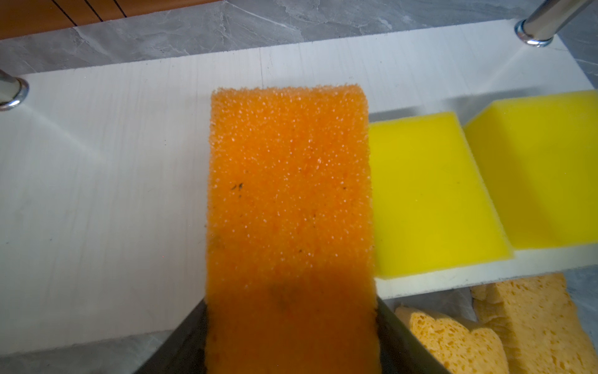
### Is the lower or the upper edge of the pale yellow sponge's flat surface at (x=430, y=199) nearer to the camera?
The lower edge

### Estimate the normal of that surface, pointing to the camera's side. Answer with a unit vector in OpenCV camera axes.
x=0.02, y=-0.29, z=-0.96

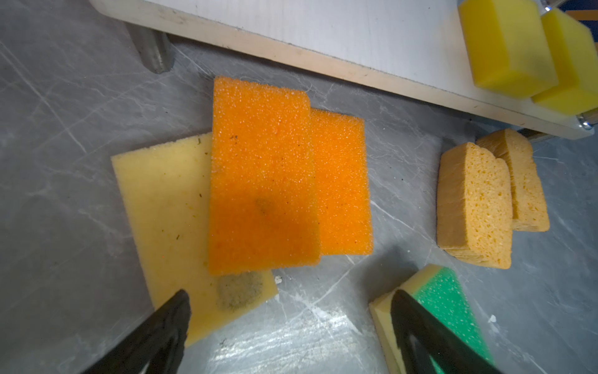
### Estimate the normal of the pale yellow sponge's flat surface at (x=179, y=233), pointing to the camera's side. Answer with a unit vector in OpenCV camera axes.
x=0.35, y=-0.19, z=-0.92

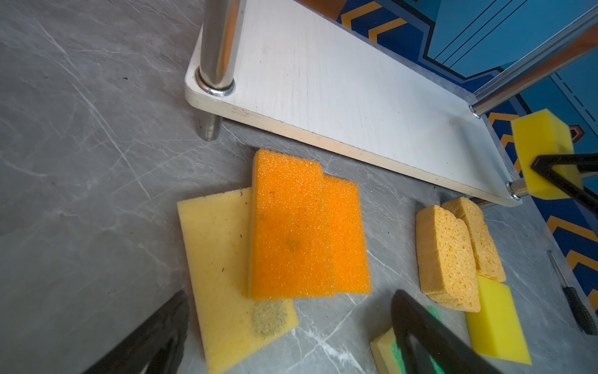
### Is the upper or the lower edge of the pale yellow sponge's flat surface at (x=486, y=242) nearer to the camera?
The lower edge

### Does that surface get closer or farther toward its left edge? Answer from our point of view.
Closer

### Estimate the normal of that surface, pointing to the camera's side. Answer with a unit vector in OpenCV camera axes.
x=0.44, y=-0.39, z=-0.81

